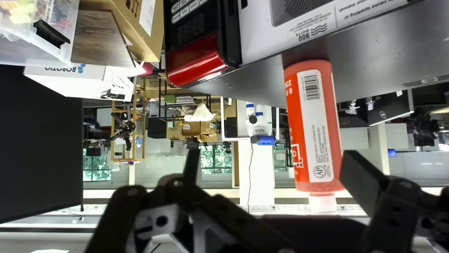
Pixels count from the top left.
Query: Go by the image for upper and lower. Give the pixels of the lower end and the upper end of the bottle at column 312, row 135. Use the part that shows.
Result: column 320, row 212 and column 305, row 61
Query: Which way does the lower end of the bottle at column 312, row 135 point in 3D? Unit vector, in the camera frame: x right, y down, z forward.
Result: (0.04, 0.99, -0.16)
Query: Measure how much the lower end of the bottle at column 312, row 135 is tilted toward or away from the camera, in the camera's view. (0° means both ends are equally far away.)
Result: Toward the camera by 6 degrees
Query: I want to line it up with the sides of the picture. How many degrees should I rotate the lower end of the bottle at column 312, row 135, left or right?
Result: Turn it left by 5 degrees
